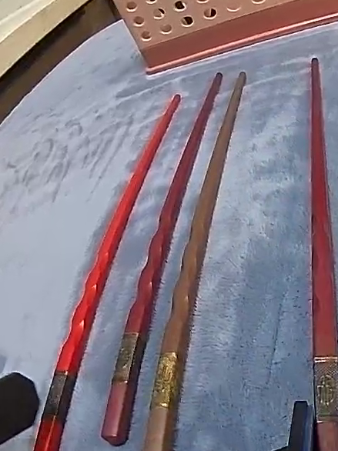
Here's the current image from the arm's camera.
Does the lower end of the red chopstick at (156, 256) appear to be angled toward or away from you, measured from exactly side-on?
toward
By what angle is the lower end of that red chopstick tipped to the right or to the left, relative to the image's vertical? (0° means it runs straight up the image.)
left by 16°
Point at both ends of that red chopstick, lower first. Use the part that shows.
(112, 444) and (220, 73)
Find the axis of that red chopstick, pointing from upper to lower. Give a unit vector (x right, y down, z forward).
(-0.21, 0.69, -0.70)
